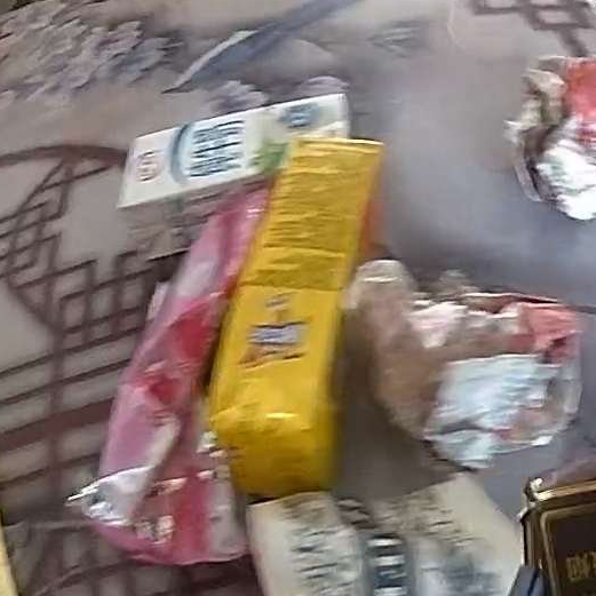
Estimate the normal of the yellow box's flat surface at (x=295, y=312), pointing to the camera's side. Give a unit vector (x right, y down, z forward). [-0.15, -0.58, -0.80]
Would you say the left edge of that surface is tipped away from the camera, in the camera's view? Yes.
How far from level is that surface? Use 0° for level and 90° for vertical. 4°.
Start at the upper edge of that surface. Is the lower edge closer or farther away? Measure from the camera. Closer.
